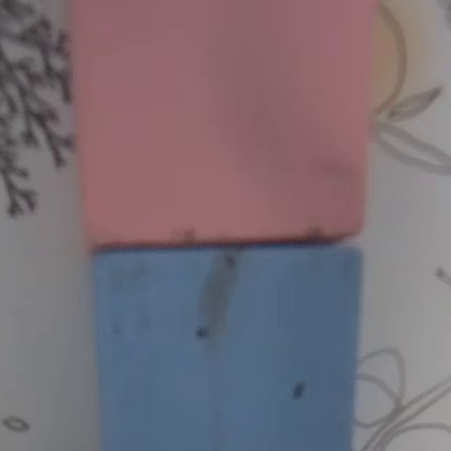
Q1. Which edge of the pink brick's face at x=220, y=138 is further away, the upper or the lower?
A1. Upper.

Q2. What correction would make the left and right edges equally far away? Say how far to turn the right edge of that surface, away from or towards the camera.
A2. Turn it 12° towards the camera.

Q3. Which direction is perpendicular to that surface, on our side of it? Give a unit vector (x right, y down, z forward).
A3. [0.22, -0.14, -0.97]

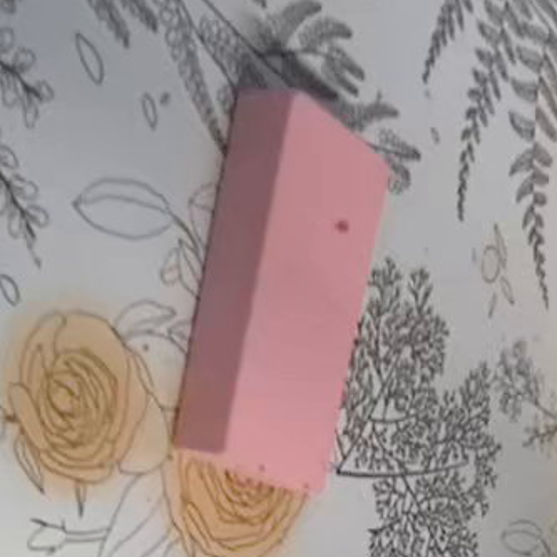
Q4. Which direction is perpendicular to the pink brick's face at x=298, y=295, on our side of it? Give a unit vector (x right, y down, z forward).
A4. [0.70, 0.00, -0.71]

